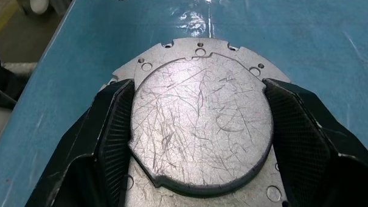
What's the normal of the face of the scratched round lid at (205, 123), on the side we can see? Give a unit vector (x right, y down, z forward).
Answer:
[0.02, -0.52, -0.85]
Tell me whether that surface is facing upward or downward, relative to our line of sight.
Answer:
Up.
